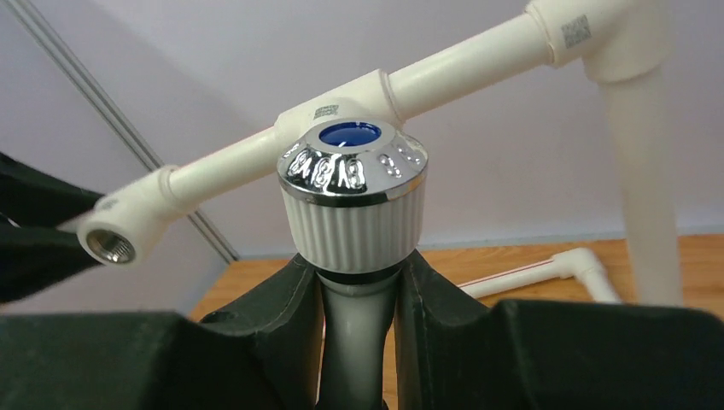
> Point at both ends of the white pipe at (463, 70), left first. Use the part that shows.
(393, 102) and (545, 34)
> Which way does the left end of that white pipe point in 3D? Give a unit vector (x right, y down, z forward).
x=-0.91, y=0.37, z=0.17
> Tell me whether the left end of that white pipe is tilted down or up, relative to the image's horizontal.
Down
